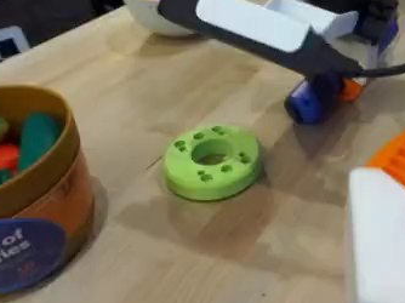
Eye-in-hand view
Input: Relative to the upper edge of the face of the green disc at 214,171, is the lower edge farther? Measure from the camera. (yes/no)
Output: No.
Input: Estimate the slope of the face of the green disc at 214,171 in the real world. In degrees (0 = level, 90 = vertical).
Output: 1 degree.
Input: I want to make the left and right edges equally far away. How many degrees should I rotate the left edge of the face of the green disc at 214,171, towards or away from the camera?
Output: Turn it towards the camera by 12 degrees.
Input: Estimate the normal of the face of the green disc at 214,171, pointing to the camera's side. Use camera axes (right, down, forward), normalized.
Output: x=-0.16, y=-0.76, z=-0.63
